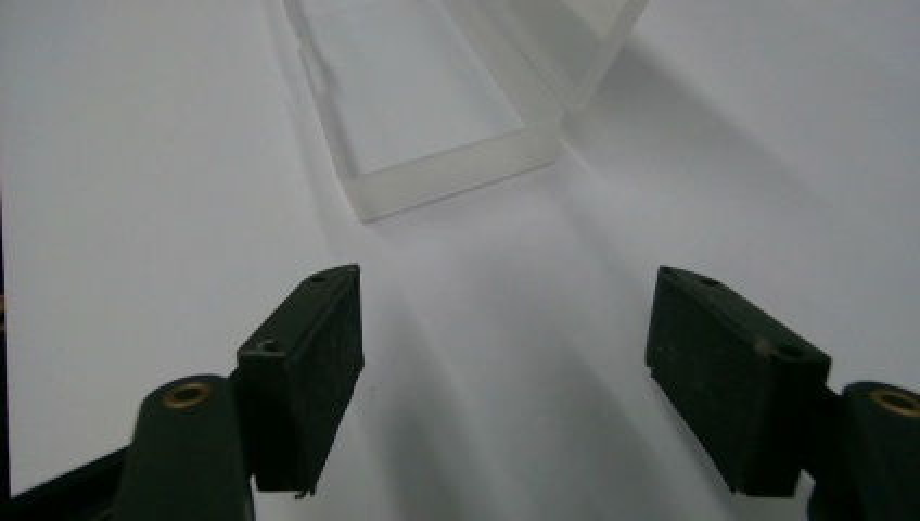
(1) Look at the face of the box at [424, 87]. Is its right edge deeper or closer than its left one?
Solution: Closer
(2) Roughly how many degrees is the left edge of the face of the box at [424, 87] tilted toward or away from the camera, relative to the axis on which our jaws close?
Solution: 5 degrees away
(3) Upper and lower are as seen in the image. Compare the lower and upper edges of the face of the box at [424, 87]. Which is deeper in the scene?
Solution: Upper
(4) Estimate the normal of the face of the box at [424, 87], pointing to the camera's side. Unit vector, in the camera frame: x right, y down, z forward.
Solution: [-0.07, -0.54, -0.84]
